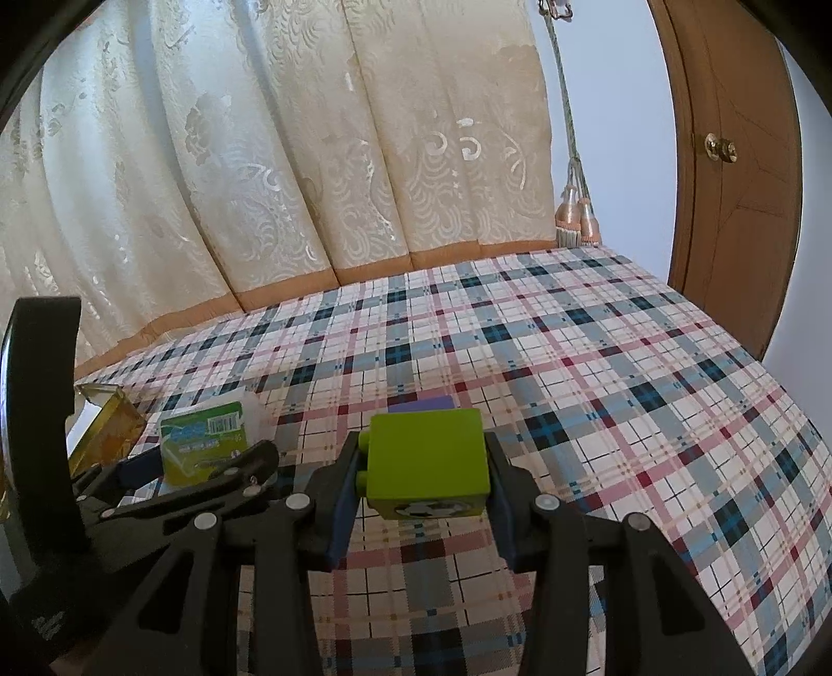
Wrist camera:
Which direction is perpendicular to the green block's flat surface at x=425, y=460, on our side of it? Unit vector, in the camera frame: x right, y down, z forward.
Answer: x=-0.05, y=-0.70, z=-0.71
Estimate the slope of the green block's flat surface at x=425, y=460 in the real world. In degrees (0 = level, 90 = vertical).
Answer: 13°
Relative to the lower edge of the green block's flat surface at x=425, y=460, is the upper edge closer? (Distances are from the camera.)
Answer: No
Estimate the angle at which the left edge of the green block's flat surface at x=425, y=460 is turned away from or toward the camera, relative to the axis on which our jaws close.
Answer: Away by 3°
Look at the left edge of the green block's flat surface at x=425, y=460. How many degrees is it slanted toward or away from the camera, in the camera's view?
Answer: Away by 2°
